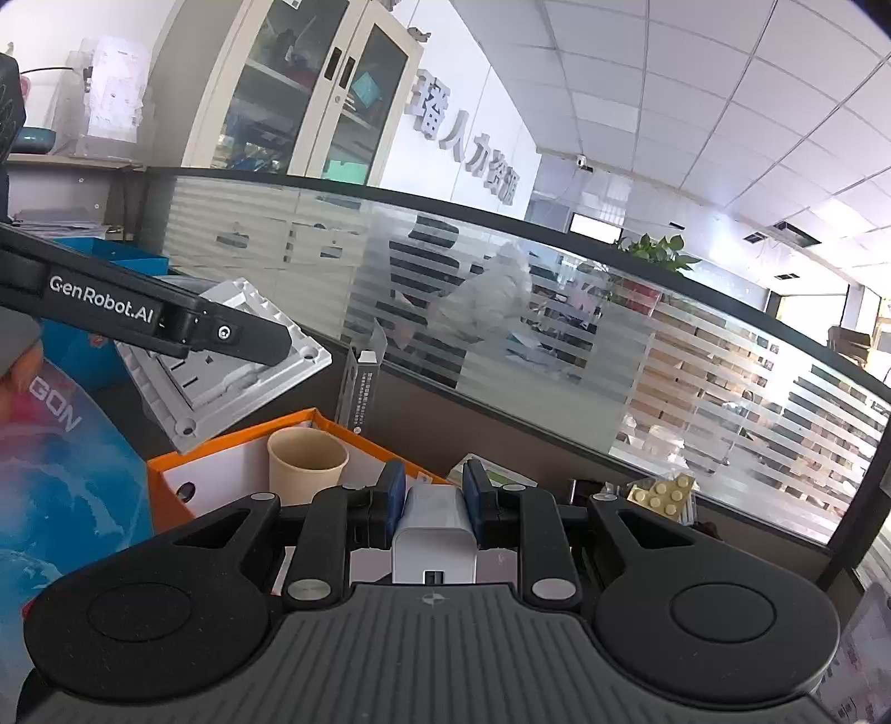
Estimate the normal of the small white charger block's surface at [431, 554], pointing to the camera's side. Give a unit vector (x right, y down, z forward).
(0.01, 0.01, -1.00)

